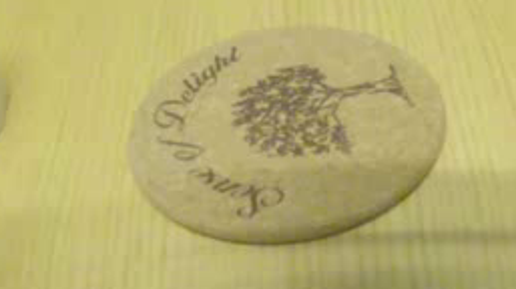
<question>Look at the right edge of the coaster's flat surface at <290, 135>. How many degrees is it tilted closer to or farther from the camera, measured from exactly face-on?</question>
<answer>7° closer to the camera</answer>
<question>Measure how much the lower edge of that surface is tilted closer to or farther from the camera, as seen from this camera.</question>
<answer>40° closer to the camera</answer>
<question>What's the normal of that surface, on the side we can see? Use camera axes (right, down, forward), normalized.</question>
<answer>[-0.14, -0.63, -0.76]</answer>
